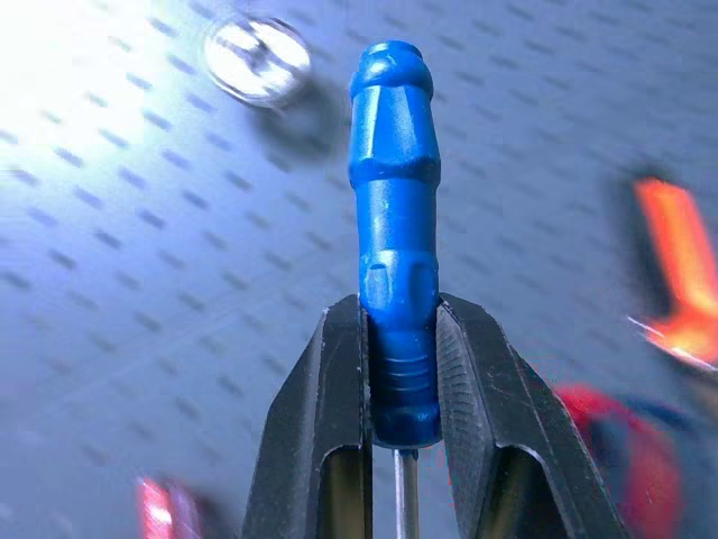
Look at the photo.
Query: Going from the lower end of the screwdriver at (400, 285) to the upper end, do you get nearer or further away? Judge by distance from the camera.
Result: Further away
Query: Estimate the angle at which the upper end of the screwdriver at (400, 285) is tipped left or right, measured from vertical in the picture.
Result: 3 deg left
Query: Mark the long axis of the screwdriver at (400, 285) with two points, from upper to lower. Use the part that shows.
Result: (389, 41) and (410, 538)
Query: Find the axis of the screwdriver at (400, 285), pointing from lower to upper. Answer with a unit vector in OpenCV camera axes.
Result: (-0.03, -0.99, 0.15)
